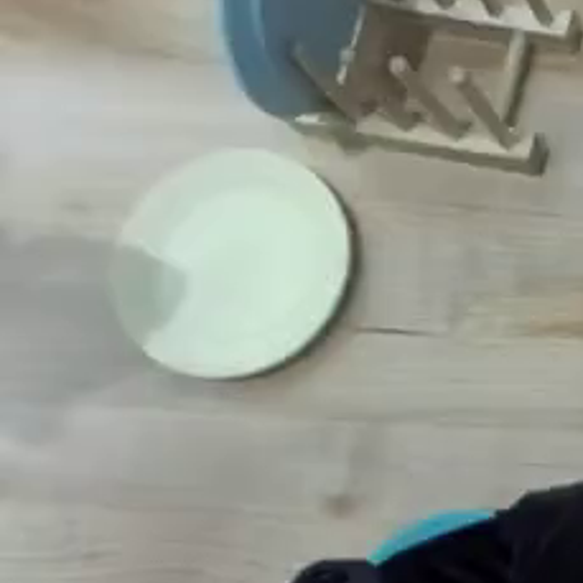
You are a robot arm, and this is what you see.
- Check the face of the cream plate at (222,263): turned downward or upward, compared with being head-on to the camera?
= Upward
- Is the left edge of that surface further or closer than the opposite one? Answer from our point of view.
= Further
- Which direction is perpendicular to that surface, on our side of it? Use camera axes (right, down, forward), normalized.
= [-0.52, -0.30, -0.80]
